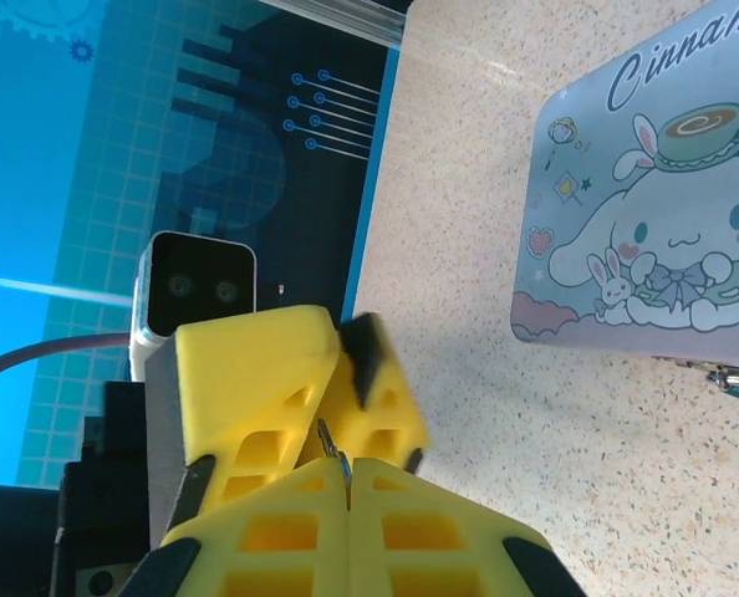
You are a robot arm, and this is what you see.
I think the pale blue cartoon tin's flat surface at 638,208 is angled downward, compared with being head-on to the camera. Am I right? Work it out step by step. Normal (right, down, forward): (-0.92, -0.17, -0.36)
Result: Nope.
